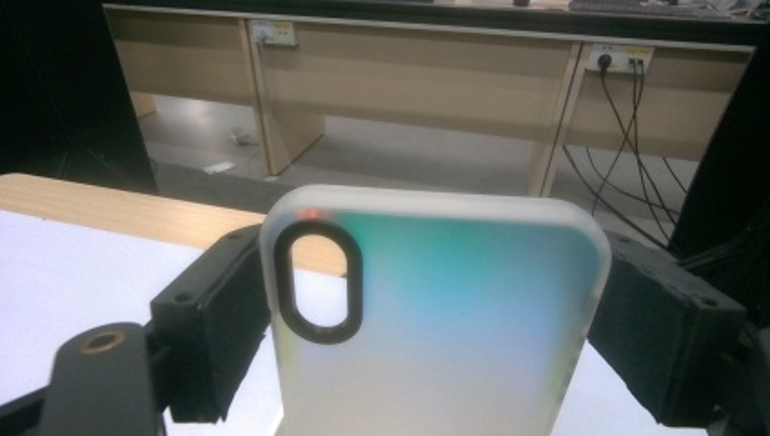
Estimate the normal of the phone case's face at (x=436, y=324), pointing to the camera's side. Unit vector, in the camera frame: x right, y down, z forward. x=-0.06, y=0.45, z=-0.89
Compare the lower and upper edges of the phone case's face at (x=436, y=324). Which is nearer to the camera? Upper
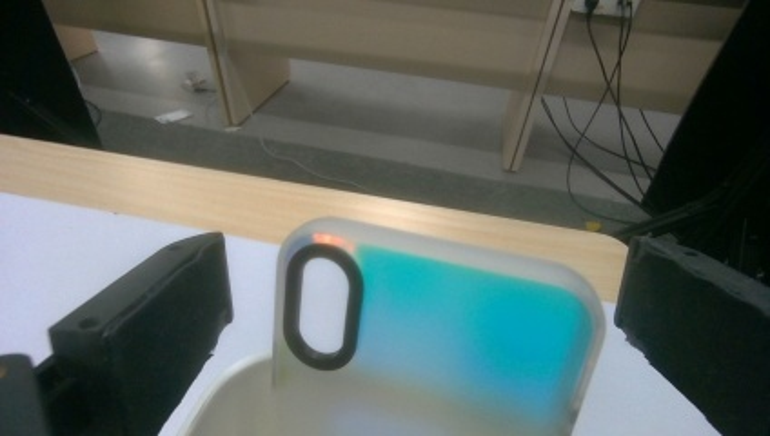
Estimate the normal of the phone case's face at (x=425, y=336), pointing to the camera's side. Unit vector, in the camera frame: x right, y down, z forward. x=-0.19, y=0.30, z=-0.93
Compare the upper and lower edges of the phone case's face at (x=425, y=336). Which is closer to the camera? Upper
